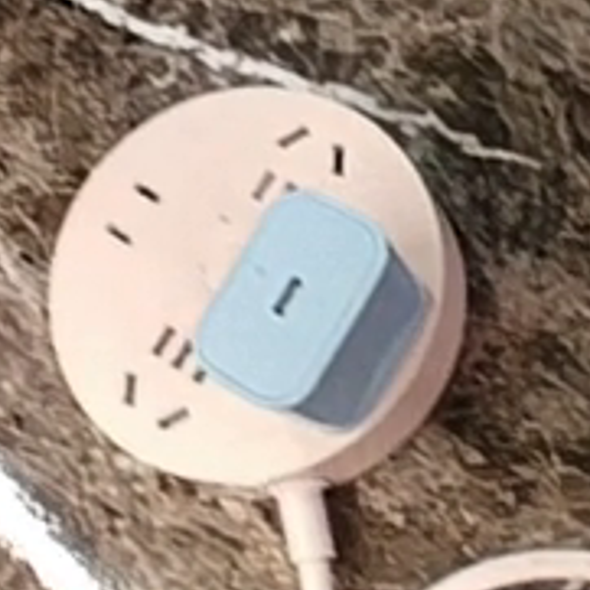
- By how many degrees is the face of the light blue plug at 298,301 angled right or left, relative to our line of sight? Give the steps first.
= Normal (right, down, forward): x=-0.29, y=-0.26, z=-0.92
Result: 17 degrees left
